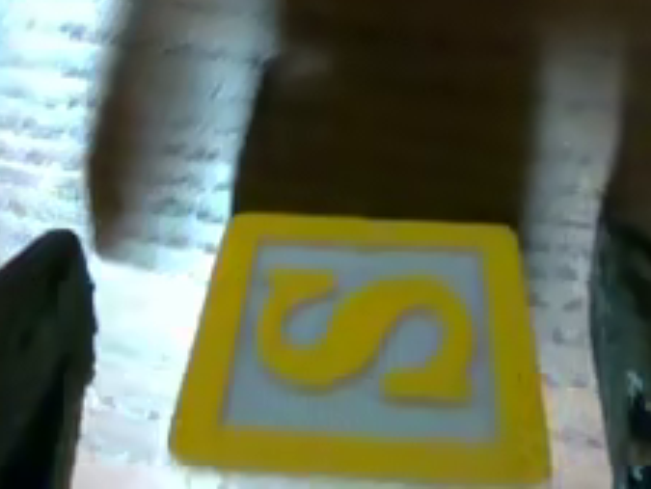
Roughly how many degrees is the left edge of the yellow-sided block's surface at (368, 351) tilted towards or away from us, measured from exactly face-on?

0°

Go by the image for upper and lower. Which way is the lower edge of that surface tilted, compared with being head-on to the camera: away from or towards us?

towards us

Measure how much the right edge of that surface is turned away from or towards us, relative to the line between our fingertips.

2° towards us

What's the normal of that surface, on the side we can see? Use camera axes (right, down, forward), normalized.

x=-0.03, y=-0.63, z=-0.77

